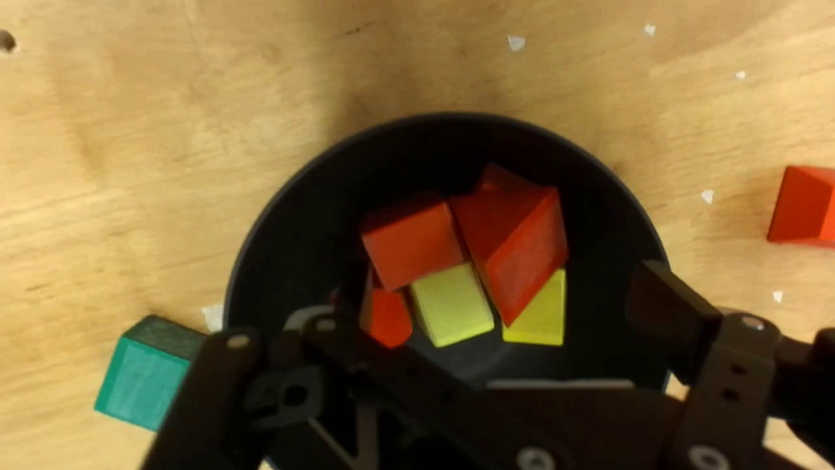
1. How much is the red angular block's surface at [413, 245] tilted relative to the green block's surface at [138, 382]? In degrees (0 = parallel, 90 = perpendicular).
5°
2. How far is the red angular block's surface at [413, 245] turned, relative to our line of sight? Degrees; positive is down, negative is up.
16
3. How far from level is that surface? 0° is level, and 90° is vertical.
5°
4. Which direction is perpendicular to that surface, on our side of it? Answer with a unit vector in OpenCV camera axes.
x=0.12, y=0.26, z=-0.96
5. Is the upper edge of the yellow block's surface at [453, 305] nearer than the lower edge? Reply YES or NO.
YES
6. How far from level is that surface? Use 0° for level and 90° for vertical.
1°
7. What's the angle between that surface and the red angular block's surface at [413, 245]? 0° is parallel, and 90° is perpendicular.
5°
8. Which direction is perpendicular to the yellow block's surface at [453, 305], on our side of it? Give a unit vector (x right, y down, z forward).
x=0.07, y=0.20, z=-0.98
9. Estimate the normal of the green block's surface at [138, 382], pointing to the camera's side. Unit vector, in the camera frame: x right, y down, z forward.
x=0.06, y=0.19, z=-0.98
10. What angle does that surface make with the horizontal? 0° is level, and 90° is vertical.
1°
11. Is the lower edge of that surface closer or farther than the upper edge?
Farther
